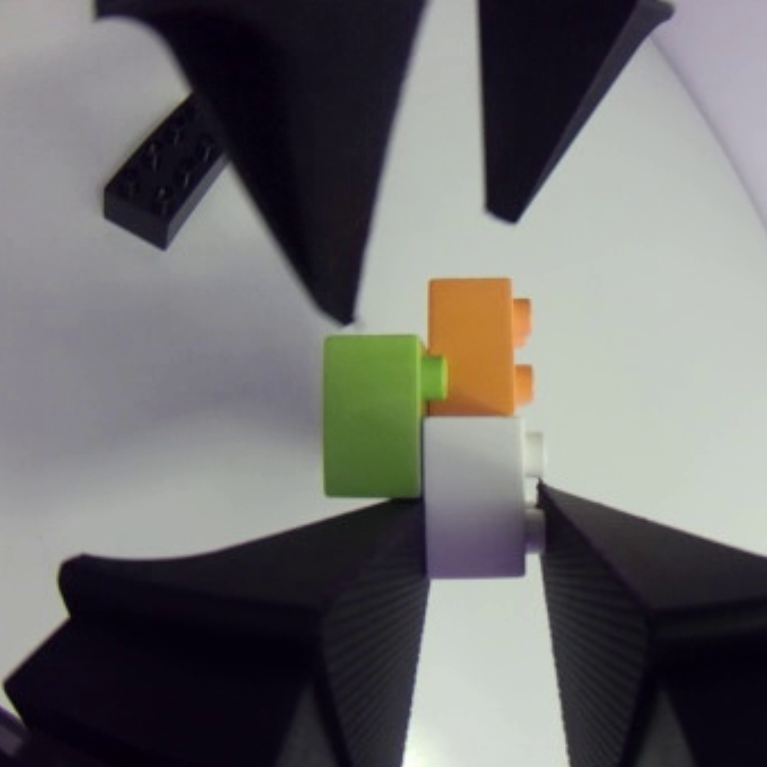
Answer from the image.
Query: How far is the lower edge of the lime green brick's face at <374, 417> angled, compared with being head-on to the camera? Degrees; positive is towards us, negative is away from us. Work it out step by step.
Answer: Normal (right, down, forward): (-0.16, -0.09, -0.98)
Result: 2
